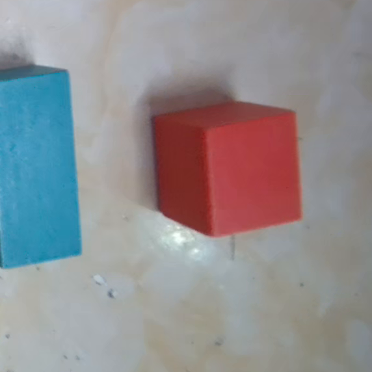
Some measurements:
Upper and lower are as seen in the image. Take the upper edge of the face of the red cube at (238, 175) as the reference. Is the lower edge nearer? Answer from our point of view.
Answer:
nope
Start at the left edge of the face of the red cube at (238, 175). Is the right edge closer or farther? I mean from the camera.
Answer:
farther
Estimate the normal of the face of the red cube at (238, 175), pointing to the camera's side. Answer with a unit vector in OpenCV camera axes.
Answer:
[0.72, 0.22, -0.66]
